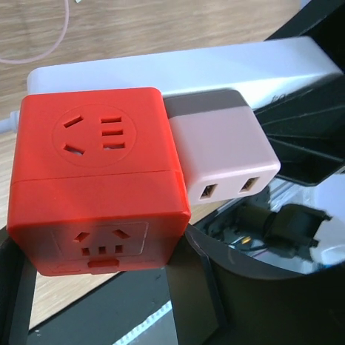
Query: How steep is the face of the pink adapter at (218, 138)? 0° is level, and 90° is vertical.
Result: 52°
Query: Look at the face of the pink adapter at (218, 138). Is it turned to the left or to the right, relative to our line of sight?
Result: right
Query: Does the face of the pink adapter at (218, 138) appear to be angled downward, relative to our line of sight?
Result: no
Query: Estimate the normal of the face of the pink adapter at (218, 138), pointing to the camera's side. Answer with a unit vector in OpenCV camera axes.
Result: x=0.15, y=-0.50, z=-0.85
